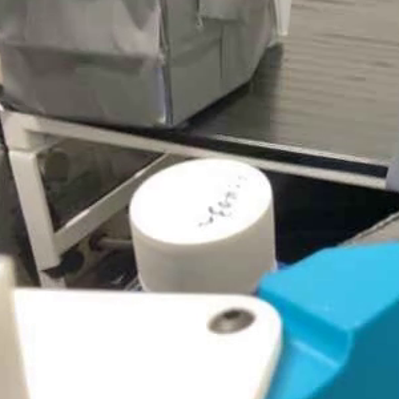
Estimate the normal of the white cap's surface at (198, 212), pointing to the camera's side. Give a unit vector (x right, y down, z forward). x=-0.08, y=-0.79, z=-0.60
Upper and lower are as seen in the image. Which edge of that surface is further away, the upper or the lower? Upper
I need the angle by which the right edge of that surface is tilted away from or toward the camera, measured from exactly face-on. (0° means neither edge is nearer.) Toward by 8°
